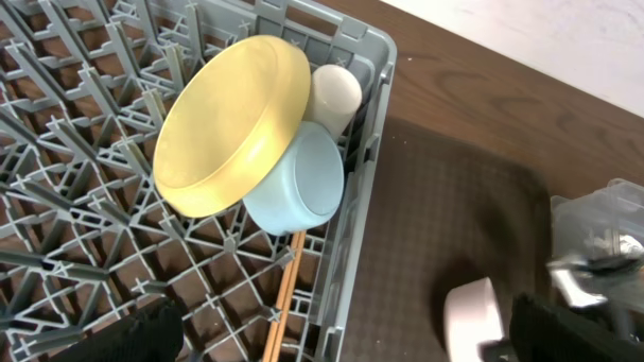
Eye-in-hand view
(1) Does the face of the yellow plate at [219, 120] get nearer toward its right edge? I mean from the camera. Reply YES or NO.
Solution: YES
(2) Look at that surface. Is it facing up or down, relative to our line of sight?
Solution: up
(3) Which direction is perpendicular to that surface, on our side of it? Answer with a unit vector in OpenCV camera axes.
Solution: x=-0.57, y=-0.43, z=-0.70
